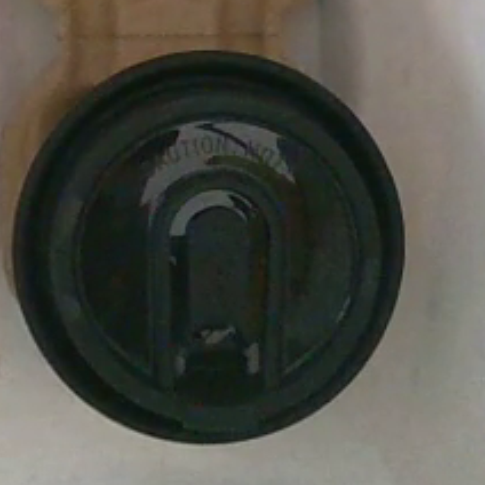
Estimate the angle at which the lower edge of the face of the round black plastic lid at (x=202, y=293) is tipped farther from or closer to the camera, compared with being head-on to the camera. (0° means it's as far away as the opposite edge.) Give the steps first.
Normal (right, down, forward): x=0.09, y=0.16, z=-0.98
Result: 13 degrees farther from the camera
